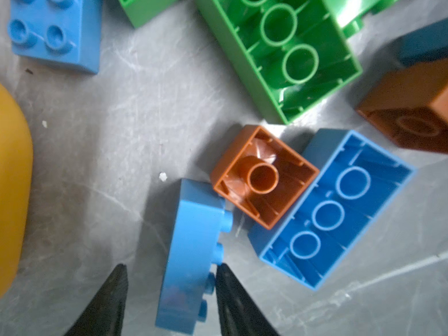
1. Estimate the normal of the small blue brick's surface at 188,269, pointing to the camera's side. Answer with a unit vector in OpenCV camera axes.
[0.15, 0.25, -0.96]
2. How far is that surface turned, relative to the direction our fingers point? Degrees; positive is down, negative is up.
-13
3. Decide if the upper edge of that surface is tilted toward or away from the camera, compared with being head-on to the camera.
Toward.
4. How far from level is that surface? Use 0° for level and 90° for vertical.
2°.
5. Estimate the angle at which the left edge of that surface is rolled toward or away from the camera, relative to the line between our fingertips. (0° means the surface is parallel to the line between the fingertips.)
Away by 6°.
